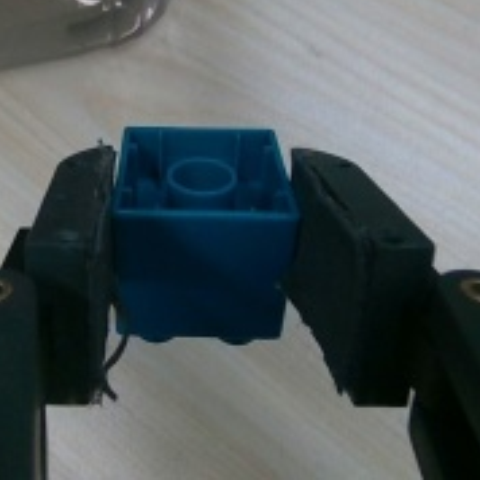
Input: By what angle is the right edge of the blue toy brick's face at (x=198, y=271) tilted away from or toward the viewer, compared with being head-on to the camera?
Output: away from the viewer by 4 degrees
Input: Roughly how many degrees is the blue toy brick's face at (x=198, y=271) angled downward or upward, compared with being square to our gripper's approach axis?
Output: downward by 6 degrees
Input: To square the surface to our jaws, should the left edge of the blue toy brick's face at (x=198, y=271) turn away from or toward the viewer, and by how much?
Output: turn it toward the viewer by 1 degree
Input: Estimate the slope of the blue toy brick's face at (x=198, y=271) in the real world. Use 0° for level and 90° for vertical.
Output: 43 degrees
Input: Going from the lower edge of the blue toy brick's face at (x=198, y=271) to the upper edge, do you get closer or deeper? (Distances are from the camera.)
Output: closer
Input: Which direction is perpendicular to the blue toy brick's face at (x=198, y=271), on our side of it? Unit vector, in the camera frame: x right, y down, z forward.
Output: x=0.11, y=0.52, z=-0.84
